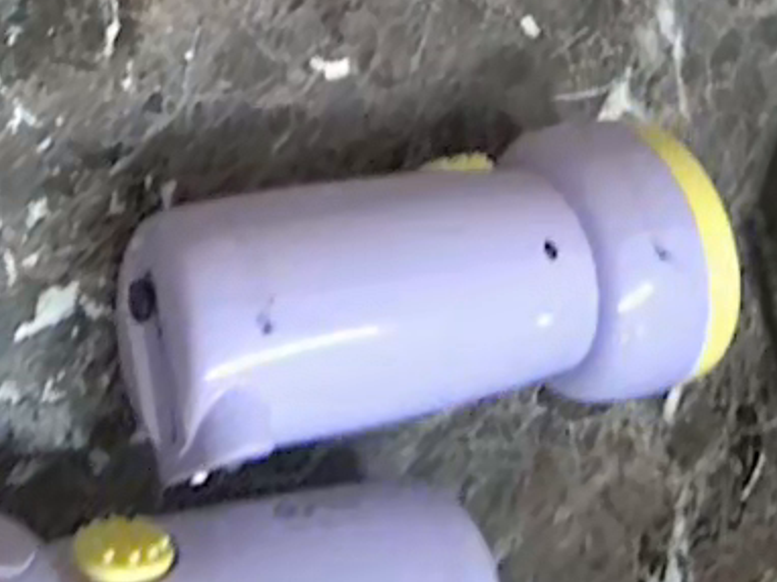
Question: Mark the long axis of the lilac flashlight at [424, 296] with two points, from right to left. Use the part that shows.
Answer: [731, 226] and [122, 366]

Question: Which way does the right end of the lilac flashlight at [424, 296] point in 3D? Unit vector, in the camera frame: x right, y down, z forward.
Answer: [0.82, -0.18, 0.54]

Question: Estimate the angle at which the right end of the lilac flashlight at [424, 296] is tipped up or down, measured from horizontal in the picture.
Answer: 13 degrees up.

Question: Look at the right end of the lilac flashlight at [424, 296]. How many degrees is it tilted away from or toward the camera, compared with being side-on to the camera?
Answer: 36 degrees away.

